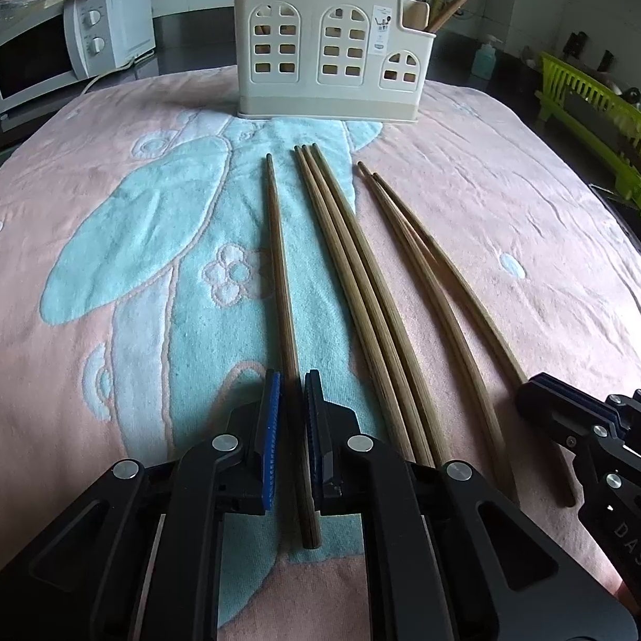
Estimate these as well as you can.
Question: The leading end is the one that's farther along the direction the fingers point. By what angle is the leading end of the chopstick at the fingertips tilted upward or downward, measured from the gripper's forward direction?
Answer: Upward by 40°

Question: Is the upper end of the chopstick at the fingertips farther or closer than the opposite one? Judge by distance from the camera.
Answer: Farther

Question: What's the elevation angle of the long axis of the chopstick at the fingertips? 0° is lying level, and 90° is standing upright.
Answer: 1°

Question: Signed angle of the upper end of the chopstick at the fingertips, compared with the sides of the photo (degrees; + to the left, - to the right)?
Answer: 6

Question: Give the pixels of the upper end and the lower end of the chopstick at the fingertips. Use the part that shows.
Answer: <268, 154> and <311, 549>

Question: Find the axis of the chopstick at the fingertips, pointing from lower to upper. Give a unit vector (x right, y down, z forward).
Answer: (-0.15, -0.85, 0.50)

